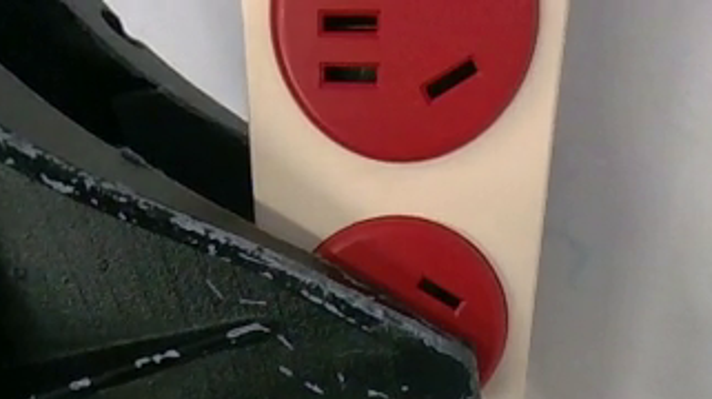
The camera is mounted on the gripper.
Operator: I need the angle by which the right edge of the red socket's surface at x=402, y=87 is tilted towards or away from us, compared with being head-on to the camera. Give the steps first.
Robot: Normal (right, down, forward): x=0.00, y=0.23, z=-0.97
Result: away from us by 3°
